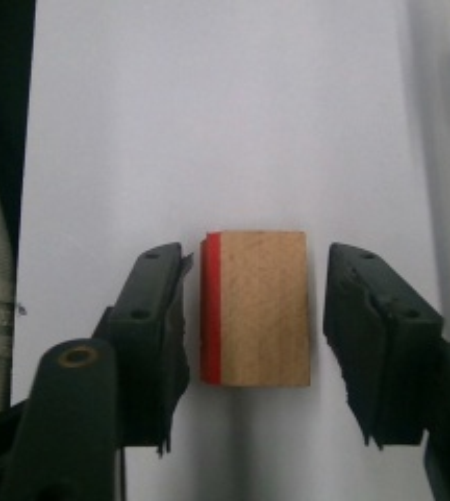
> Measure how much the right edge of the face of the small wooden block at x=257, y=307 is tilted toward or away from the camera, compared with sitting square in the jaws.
Toward the camera by 1°
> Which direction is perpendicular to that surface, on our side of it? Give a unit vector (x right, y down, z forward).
[0.00, -0.16, -0.99]
